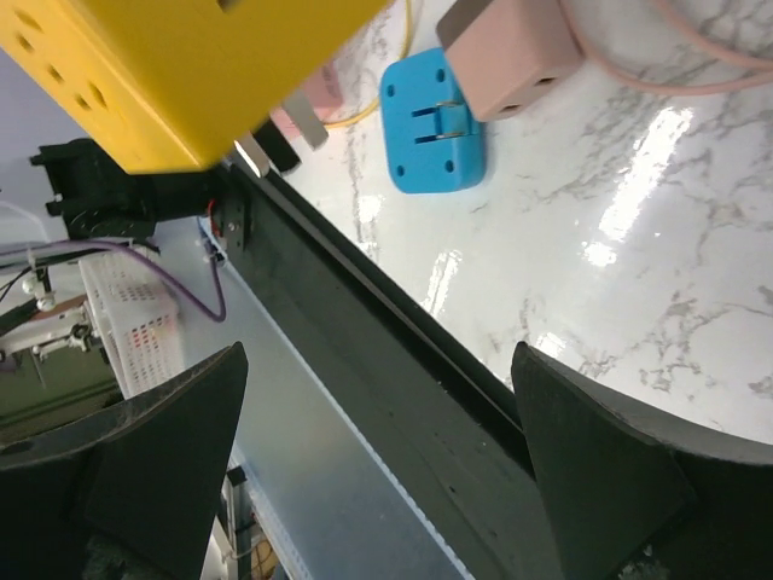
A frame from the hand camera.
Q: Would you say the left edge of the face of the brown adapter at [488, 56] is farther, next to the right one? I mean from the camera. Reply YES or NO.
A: YES
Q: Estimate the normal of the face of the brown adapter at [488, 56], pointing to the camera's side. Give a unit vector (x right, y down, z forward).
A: [-0.76, 0.30, -0.58]
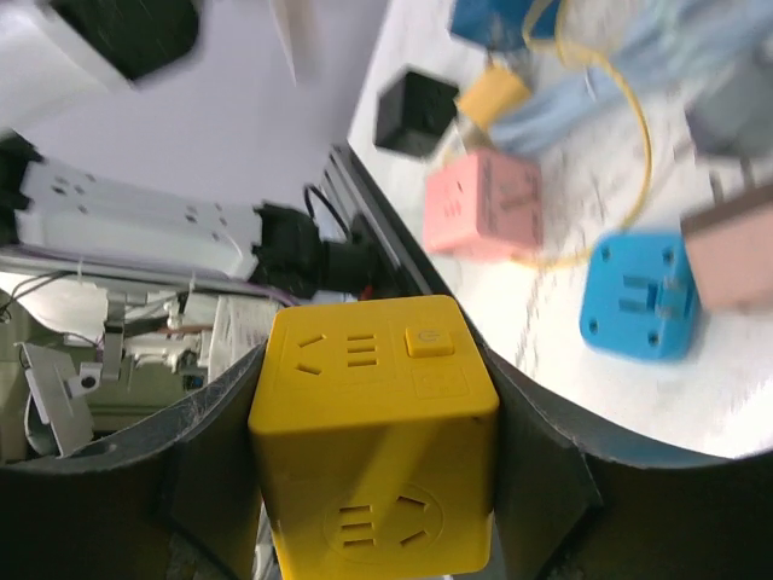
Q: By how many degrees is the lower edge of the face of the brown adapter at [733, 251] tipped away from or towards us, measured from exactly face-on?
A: 10° towards us.
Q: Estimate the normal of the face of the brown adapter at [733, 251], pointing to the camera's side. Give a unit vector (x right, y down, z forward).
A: [-0.89, -0.10, -0.45]
